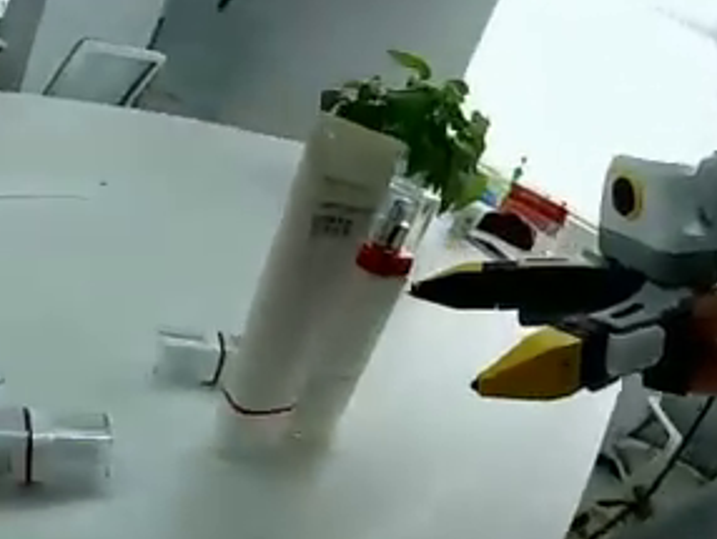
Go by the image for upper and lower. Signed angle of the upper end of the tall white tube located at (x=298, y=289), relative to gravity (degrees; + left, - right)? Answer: 1
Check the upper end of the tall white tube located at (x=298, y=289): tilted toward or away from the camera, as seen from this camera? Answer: Toward the camera
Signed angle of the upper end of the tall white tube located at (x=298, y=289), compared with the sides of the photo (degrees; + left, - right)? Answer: -22
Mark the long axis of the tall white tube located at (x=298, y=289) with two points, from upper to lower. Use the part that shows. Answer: (x=364, y=128) and (x=236, y=452)
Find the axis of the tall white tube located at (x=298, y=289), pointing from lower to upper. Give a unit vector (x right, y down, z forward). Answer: (0.38, -0.89, -0.26)
